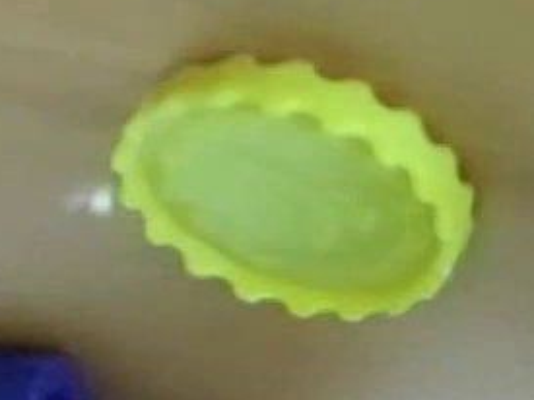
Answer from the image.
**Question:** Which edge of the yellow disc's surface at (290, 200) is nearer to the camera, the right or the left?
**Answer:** right

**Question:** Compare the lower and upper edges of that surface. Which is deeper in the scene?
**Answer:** lower

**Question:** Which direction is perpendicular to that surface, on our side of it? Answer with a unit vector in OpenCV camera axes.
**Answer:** x=-0.41, y=0.70, z=-0.59

